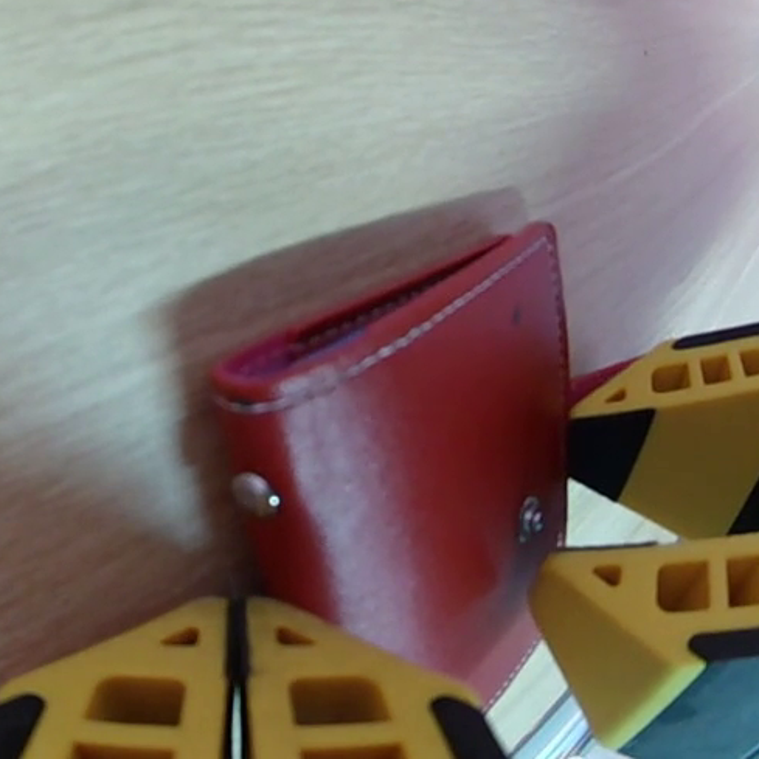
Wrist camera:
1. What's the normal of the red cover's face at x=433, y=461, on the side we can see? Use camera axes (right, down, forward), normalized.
x=0.73, y=0.13, z=-0.67
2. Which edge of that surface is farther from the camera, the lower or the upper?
Lower
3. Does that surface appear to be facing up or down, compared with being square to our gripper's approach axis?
Up
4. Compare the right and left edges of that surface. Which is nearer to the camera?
Left
